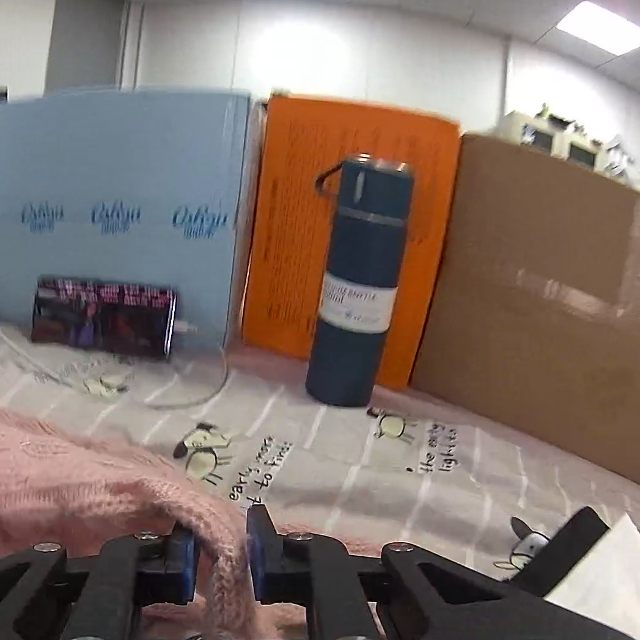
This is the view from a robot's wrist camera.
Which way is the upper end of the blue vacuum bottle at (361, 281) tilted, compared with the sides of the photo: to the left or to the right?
To the right
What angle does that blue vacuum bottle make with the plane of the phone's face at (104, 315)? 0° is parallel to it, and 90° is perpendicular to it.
24 deg
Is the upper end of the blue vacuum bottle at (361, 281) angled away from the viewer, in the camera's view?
No
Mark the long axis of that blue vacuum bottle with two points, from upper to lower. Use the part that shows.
(378, 157) and (337, 406)
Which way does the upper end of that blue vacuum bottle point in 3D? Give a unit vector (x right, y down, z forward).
[0.15, -0.93, -0.33]
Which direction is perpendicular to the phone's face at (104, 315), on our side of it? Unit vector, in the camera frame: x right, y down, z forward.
[0.12, -0.06, -0.99]
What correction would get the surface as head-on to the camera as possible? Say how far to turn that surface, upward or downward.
Turn it downward by 4 deg
